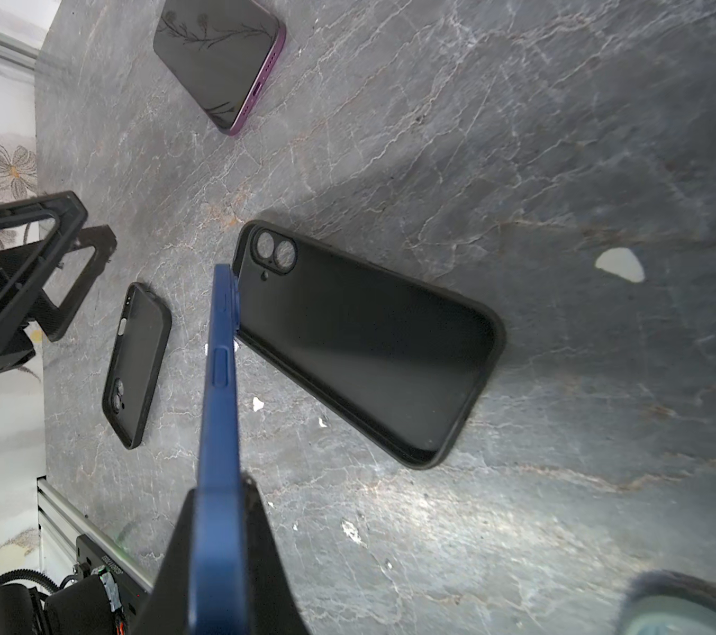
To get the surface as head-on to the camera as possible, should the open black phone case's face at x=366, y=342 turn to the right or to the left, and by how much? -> Turn it to the right by 28°
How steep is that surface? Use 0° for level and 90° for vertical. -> 1°
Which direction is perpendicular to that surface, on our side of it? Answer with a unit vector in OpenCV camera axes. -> [-0.48, 0.04, -0.88]
